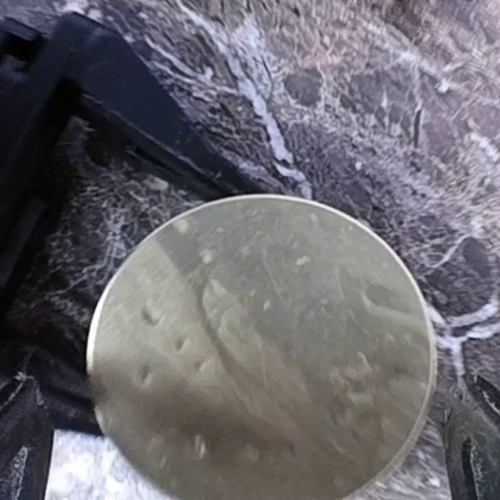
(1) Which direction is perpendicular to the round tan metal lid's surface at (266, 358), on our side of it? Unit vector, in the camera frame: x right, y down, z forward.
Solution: [-0.05, -0.07, -1.00]
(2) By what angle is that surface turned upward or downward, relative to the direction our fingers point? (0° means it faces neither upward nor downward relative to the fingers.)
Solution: 40 degrees up.
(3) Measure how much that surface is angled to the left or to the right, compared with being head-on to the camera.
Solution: 1 degree left.
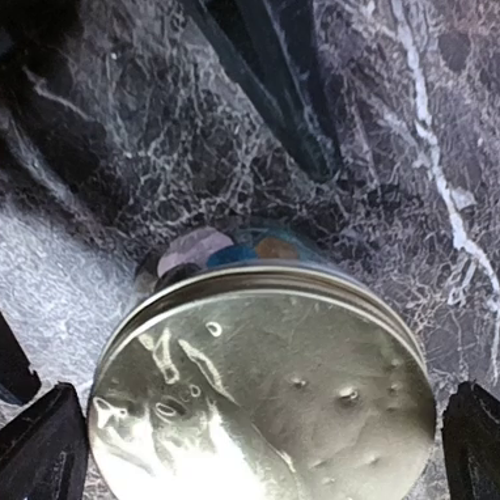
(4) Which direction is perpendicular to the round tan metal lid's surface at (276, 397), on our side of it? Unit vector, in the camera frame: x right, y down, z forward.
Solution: [0.01, 0.20, -0.98]
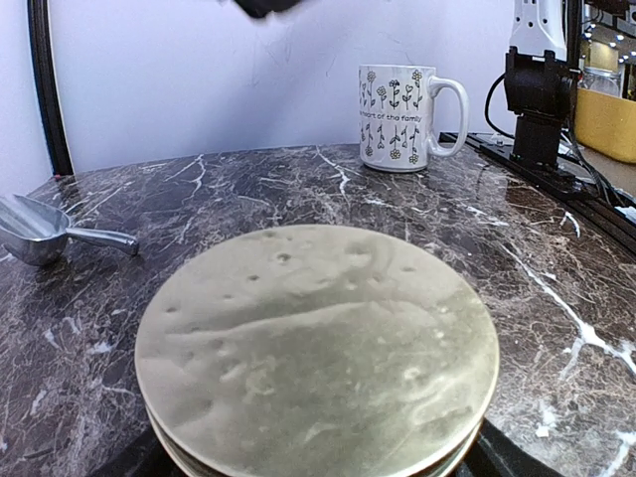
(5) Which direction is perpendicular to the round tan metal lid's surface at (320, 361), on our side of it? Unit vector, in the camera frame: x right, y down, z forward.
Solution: [-0.01, -0.81, -0.59]
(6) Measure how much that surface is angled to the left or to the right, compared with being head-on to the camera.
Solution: 0 degrees.
